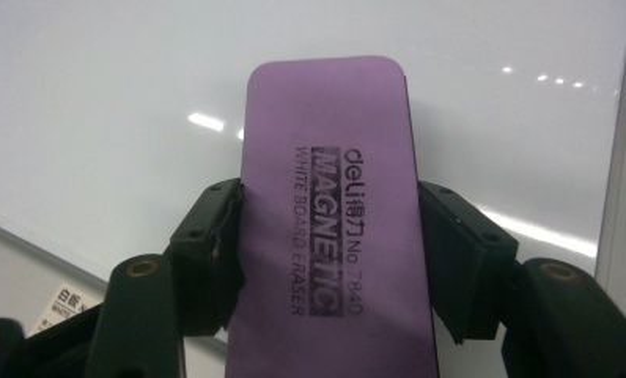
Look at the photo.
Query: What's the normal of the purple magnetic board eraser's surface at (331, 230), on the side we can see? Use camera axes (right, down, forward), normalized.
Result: x=-0.07, y=-0.27, z=-0.96
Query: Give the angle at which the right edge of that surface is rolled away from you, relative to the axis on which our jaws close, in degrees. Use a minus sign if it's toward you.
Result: -8
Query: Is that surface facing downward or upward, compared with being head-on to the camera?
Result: upward
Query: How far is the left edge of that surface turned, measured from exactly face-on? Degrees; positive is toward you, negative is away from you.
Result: -1
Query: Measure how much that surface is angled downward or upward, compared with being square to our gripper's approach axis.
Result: upward by 33°
